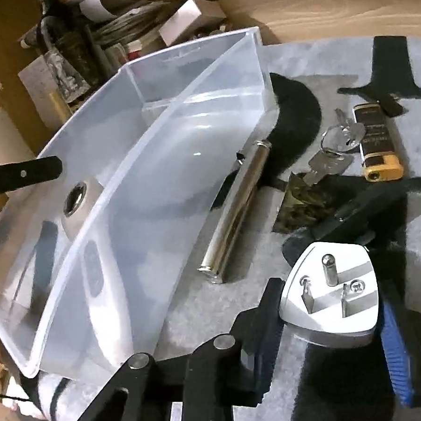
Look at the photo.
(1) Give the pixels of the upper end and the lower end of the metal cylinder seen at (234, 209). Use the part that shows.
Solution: (264, 139) and (209, 281)
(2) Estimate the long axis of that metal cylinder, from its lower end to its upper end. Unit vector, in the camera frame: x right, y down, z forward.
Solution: (0.35, -0.80, 0.49)
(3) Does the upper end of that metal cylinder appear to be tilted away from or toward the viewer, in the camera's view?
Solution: Away
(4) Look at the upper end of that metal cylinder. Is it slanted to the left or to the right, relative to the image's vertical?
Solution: Right
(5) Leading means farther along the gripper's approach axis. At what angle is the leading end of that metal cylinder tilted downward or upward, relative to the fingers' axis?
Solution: 40 degrees up
